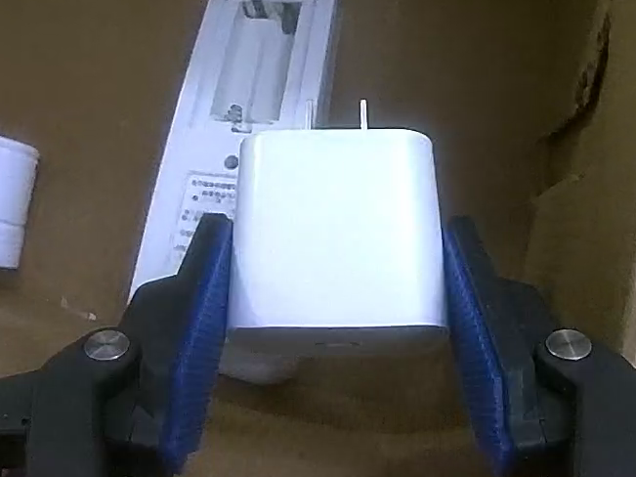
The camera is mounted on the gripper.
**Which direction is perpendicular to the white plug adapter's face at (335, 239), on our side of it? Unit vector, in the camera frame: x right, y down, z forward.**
(-0.06, -0.36, -0.93)

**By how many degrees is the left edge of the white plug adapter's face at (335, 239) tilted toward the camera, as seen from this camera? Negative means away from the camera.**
-2

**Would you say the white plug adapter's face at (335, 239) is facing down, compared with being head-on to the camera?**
No

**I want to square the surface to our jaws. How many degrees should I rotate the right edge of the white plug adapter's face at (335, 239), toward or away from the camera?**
Turn it 2° away from the camera

